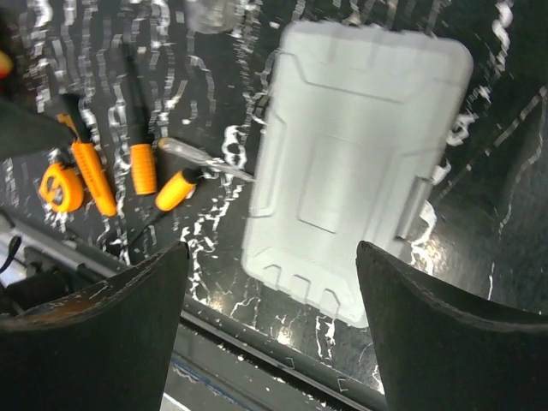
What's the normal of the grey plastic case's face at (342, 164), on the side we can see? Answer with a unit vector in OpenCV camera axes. (-0.48, 0.21, -0.85)
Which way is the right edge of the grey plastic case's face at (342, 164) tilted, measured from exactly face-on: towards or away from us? towards us
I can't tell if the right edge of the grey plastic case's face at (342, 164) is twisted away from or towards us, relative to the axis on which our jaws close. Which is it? towards us
